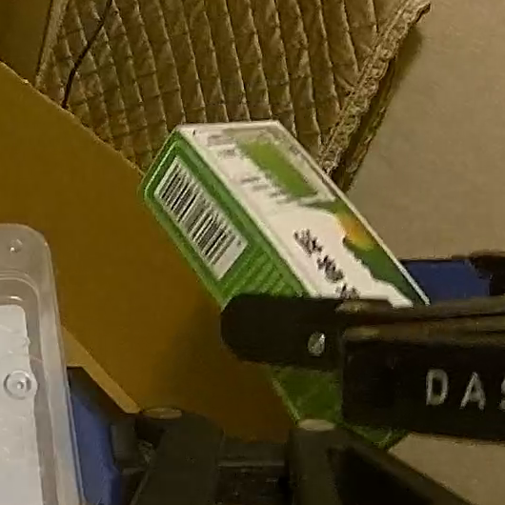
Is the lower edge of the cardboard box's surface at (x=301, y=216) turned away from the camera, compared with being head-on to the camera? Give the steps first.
Normal (right, down, forward): (0.50, -0.65, -0.57)
Result: No
